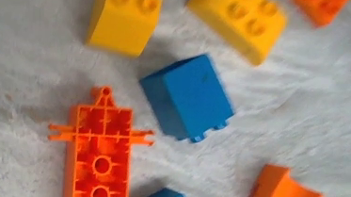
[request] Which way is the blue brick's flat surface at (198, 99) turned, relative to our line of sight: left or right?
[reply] right
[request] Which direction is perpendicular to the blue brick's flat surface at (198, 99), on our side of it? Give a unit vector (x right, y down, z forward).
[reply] (0.47, -0.03, -0.88)
